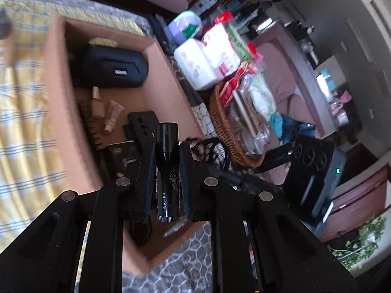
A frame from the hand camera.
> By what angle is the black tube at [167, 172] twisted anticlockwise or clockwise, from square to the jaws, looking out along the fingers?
anticlockwise by 1 deg
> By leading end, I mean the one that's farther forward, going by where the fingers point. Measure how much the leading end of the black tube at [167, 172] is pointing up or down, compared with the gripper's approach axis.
up by 54 deg
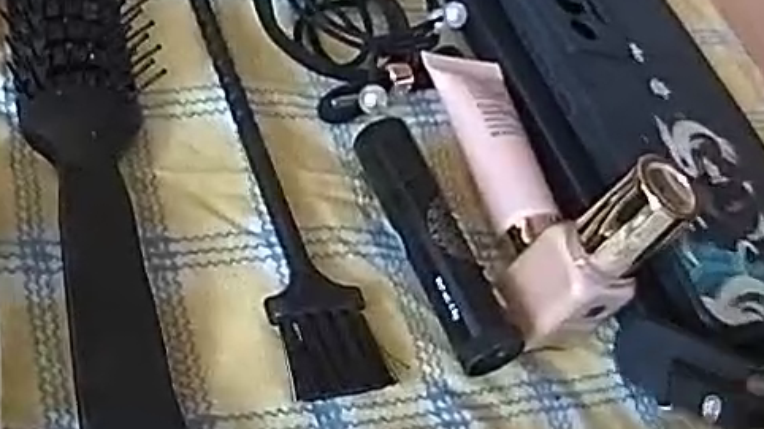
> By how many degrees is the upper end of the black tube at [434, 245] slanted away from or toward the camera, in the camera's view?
away by 27 deg
